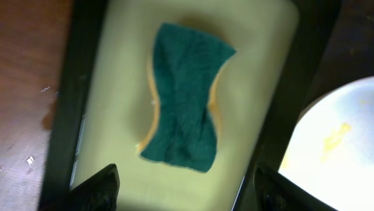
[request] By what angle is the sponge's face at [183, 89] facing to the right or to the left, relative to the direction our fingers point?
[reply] 3° to the left
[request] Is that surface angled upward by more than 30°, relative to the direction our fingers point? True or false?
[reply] False
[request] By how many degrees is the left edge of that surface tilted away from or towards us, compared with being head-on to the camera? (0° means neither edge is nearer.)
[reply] 5° away from us
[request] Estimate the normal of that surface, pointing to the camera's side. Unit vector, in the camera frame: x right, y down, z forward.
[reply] (-0.06, 0.20, -0.98)
